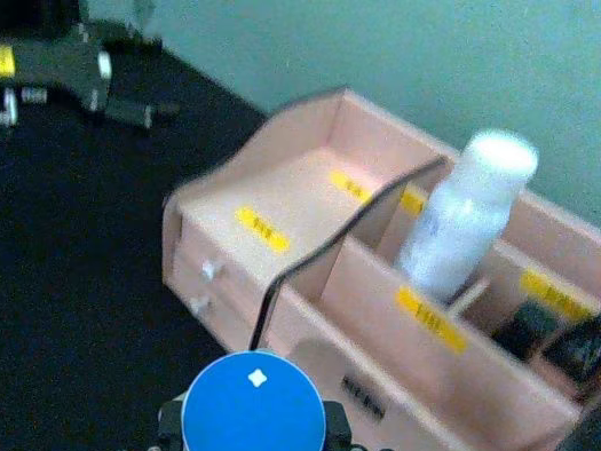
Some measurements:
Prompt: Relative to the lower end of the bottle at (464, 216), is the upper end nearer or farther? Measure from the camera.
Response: Nearer.

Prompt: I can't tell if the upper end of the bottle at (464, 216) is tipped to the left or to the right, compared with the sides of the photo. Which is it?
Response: Right.

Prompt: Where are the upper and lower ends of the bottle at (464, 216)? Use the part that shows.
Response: (516, 134) and (417, 289)

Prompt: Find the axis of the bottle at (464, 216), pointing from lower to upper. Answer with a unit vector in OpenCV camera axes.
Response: (0.28, -0.79, -0.54)

